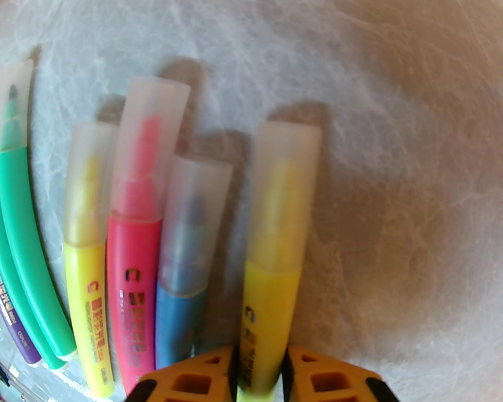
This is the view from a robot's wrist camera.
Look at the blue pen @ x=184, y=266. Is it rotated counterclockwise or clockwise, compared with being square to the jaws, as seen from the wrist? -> clockwise
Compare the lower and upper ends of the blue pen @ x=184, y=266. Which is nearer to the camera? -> the upper end
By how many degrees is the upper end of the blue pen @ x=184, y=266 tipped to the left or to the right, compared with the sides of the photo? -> 8° to the right
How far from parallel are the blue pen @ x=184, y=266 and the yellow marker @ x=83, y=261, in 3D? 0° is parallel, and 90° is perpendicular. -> 5°
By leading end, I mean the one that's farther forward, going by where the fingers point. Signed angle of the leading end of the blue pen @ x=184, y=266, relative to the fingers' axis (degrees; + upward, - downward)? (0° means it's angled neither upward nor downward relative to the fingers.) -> 72
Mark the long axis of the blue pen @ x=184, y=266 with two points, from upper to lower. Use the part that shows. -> x=203, y=158 and x=173, y=372
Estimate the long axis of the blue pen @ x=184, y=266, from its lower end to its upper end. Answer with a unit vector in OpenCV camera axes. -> x=0.21, y=-0.97, z=-0.11
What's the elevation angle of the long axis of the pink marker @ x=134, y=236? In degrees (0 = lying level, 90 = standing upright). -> 5°
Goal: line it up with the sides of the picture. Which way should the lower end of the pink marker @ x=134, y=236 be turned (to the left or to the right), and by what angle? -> turn it 5° to the right
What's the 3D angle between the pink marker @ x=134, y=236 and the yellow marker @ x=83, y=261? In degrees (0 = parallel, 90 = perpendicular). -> 2°
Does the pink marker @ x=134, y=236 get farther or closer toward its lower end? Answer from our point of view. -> farther
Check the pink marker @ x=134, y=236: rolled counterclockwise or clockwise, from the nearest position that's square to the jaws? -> clockwise
